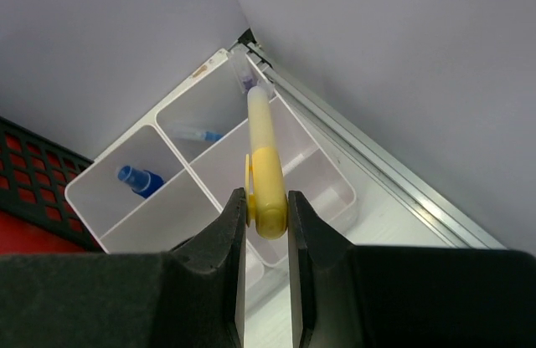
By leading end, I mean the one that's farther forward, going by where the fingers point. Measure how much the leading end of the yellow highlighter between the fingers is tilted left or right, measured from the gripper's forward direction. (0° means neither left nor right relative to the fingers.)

4 deg left

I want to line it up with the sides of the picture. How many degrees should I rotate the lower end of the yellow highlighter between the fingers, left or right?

turn it 5 deg left

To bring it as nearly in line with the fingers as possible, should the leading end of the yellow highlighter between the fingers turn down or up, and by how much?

turn it 12 deg up

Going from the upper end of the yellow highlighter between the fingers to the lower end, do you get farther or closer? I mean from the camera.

closer

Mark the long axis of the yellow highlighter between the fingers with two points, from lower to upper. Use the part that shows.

column 270, row 239 and column 257, row 86

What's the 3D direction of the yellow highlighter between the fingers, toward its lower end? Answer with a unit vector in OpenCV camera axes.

[0.06, 0.65, -0.76]

